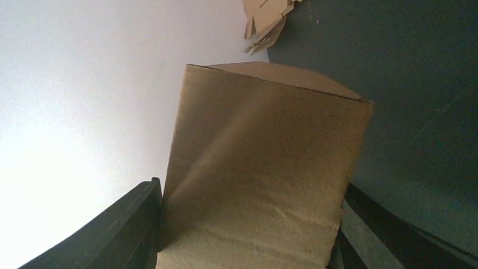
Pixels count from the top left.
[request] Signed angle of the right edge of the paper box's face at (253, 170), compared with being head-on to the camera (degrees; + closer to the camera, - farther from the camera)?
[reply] 5
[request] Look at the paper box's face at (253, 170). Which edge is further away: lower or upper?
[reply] lower
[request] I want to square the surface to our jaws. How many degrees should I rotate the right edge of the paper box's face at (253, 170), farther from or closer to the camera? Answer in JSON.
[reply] {"turn": "farther", "degrees": 7}
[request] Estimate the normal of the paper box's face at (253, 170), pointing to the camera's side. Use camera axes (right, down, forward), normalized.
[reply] (-0.14, 0.22, -0.97)
